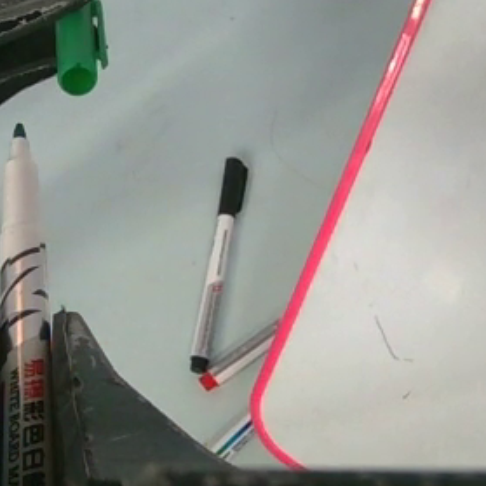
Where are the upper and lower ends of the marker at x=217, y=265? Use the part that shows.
x=239, y=158 and x=194, y=372
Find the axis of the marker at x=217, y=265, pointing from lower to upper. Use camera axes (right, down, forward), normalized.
x=0.17, y=-0.87, z=0.46
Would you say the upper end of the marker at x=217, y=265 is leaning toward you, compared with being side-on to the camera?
No
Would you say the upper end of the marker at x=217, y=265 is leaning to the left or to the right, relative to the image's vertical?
Right
